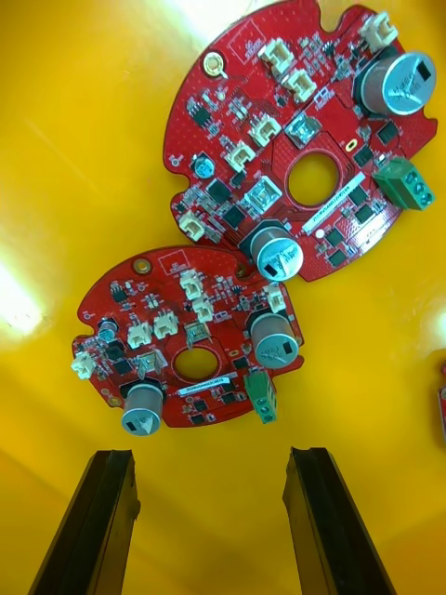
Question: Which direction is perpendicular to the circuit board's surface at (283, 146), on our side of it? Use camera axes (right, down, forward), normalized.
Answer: (0.12, 0.46, -0.88)

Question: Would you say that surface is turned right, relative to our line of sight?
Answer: yes

